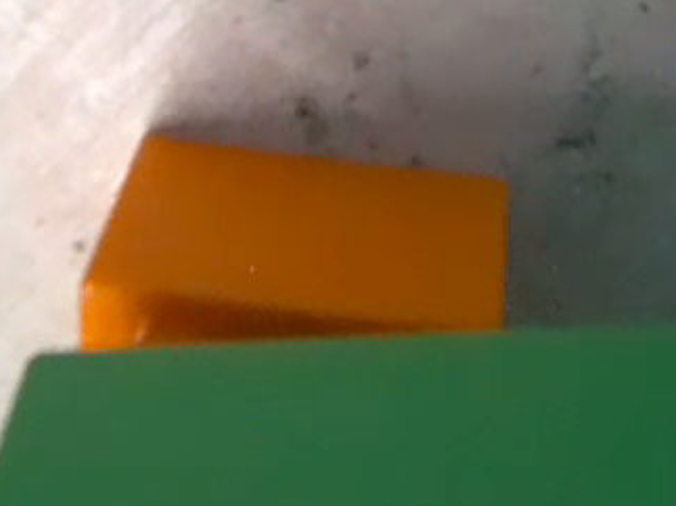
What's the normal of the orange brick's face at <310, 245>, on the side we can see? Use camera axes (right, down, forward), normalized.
[0.10, -0.79, -0.61]
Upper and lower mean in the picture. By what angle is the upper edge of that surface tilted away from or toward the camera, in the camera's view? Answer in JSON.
{"direction": "away", "degrees": 53}
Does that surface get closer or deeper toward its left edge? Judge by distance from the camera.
closer
